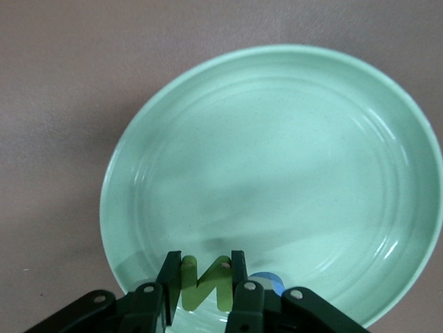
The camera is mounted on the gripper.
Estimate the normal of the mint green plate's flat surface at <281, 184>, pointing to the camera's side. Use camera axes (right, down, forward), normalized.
(0.01, 0.30, -0.95)
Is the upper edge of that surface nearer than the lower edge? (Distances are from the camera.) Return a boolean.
True
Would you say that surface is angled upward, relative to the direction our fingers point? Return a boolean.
False
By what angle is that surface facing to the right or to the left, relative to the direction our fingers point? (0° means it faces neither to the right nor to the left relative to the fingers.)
0 deg
